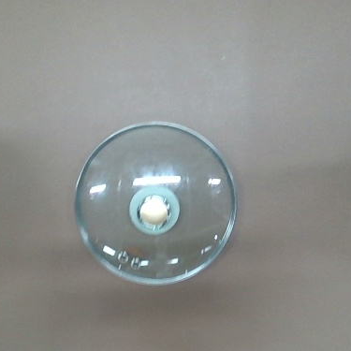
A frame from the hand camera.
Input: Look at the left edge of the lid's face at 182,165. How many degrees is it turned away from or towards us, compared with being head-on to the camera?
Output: 3 deg towards
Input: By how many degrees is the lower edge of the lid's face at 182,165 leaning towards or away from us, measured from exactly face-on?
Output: 0 deg
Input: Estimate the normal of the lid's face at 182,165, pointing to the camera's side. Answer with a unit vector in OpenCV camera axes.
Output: (0.03, 0.03, -1.00)
